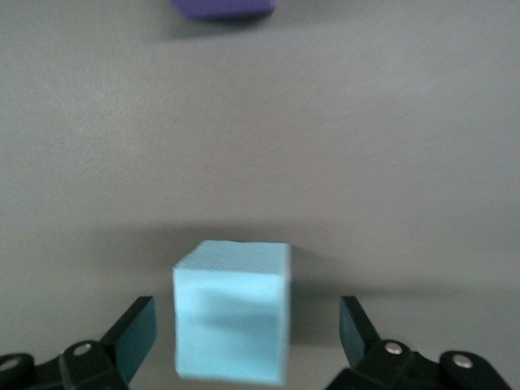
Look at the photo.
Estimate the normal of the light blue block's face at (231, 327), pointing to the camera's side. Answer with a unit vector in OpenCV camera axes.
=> (-0.10, 0.11, -0.99)
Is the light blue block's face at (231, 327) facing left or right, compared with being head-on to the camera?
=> Left.
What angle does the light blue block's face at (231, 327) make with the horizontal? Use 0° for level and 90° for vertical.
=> 1 degree.
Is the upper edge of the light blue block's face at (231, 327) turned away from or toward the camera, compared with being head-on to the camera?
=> Toward.
